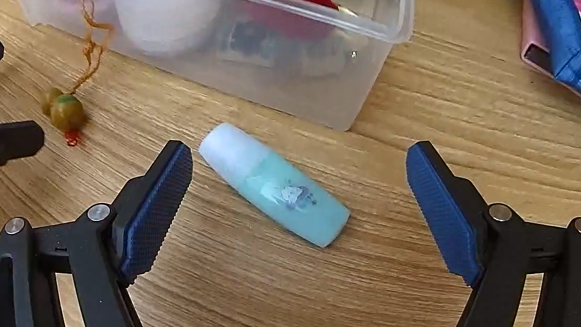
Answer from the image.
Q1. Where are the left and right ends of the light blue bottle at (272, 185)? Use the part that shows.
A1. (210, 131) and (337, 234)

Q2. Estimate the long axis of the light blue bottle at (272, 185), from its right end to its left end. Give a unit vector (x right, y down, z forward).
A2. (-0.77, -0.61, 0.20)

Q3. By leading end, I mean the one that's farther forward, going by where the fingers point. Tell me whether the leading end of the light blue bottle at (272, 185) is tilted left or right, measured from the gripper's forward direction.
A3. left

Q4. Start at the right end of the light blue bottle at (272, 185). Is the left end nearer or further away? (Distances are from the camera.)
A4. further away

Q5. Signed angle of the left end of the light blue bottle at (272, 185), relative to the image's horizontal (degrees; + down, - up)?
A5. -39

